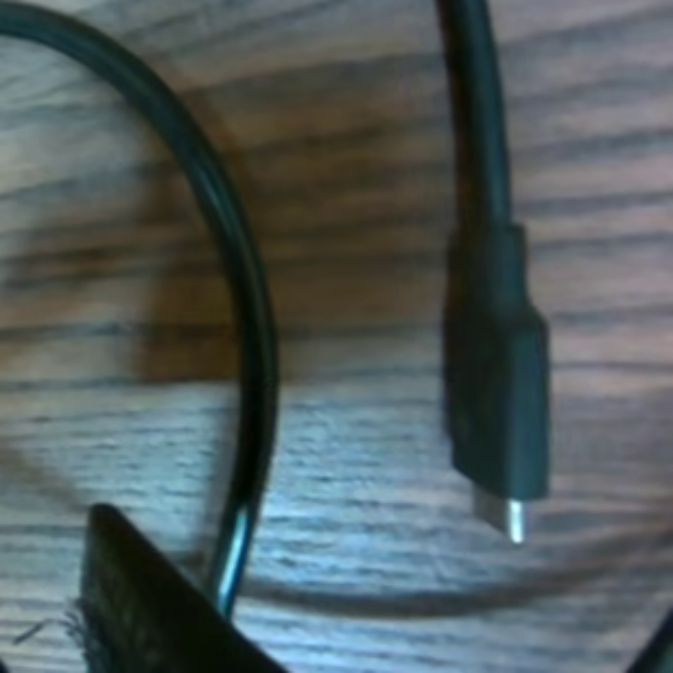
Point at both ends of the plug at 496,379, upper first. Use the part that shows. 485,225 and 507,541
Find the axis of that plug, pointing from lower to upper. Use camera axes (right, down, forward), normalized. x=-0.07, y=-0.96, z=-0.28
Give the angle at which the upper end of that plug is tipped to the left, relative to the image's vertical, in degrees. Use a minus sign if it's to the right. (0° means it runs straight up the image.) 4
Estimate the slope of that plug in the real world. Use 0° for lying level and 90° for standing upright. 5 degrees.
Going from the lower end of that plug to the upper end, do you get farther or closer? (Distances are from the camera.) Closer.
